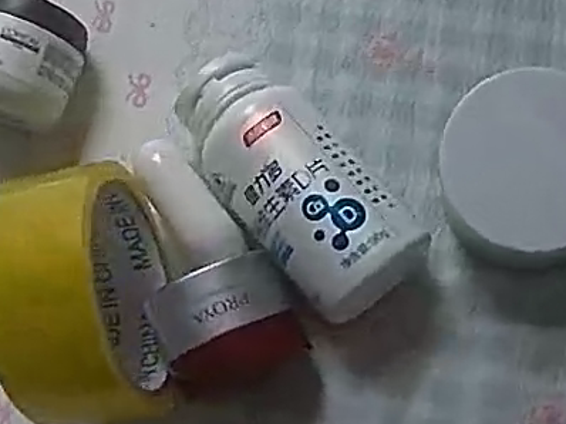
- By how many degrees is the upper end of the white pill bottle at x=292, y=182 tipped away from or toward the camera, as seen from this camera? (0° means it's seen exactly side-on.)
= 21° away
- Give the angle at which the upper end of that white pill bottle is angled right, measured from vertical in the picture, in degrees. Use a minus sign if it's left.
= -39
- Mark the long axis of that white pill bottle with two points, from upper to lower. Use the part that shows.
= x=200, y=65 and x=386, y=297
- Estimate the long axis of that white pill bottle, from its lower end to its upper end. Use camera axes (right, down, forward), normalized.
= (-0.58, -0.74, 0.33)
